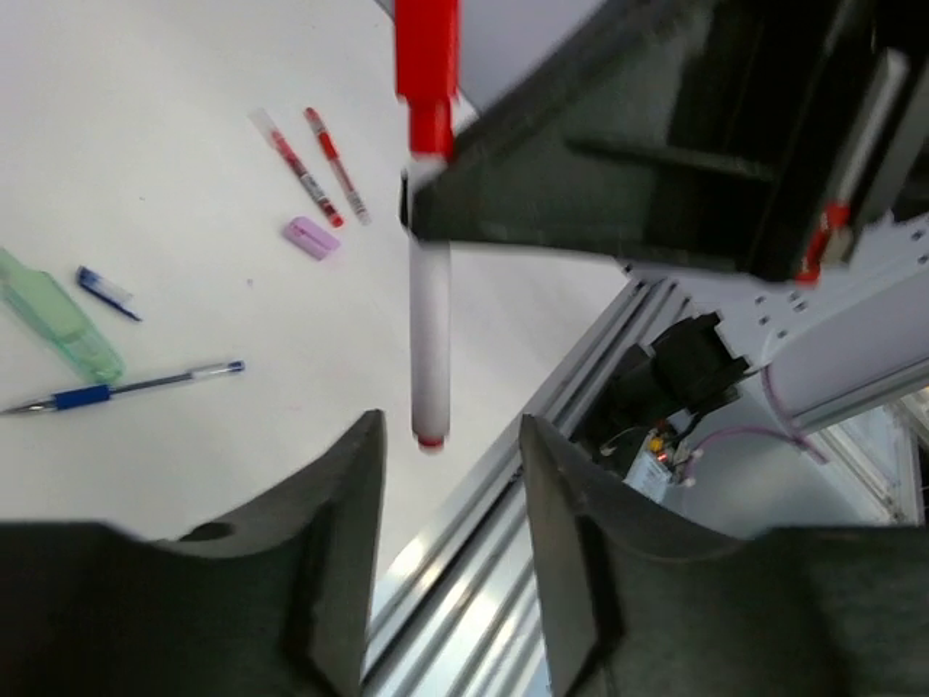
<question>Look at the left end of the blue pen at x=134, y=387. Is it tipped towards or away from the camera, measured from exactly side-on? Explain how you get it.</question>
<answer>Ends: left x=0, y=414; right x=244, y=364
Axis, right to left (right, down, forward): x=-0.69, y=0.17, z=-0.70
Result: towards</answer>
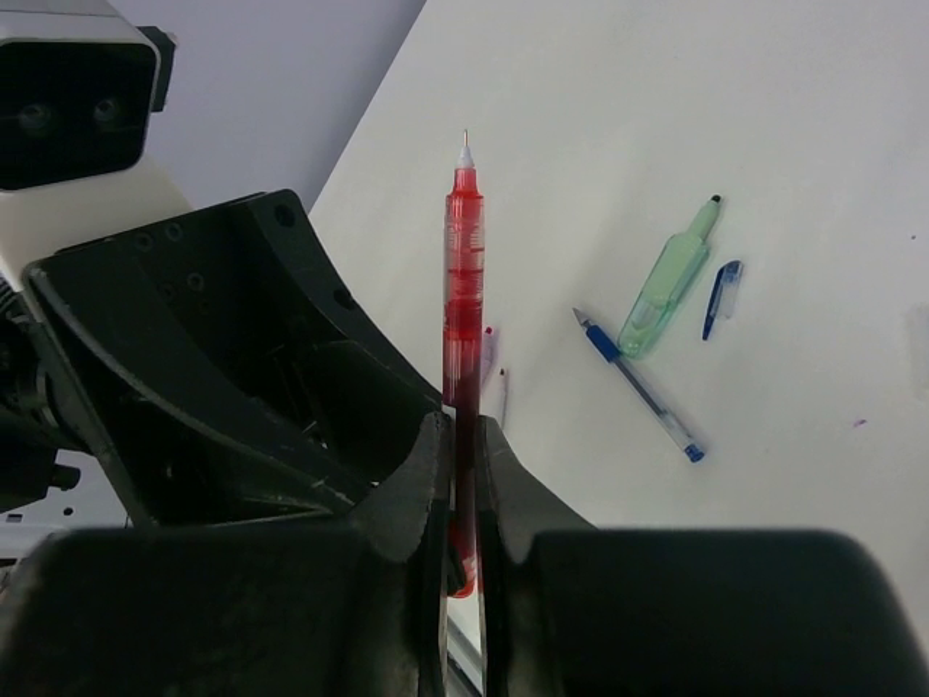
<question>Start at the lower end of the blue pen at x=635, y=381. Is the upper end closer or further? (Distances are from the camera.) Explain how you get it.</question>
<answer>Ends: upper x=573, y=307; lower x=700, y=459
Axis, lower to upper (right, down, forward): x=-0.42, y=-0.67, z=0.61
Result: further</answer>
